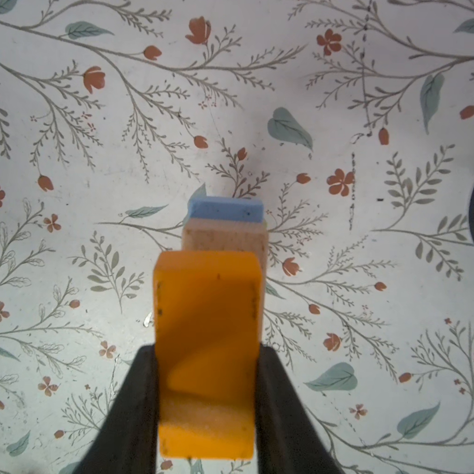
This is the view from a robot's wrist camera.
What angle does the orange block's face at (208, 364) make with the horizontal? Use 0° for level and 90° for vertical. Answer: 7°.
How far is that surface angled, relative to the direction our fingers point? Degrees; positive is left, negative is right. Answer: 3
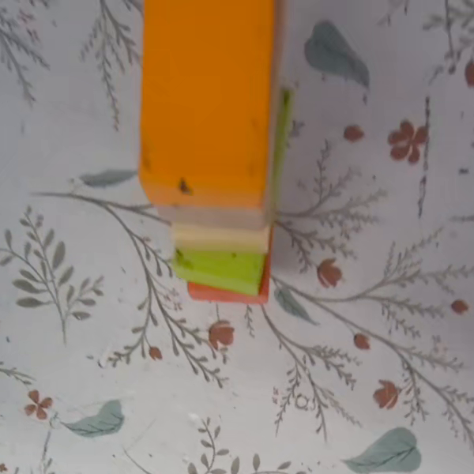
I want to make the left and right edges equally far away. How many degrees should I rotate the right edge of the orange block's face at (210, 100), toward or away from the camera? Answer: Turn it away from the camera by 8°.
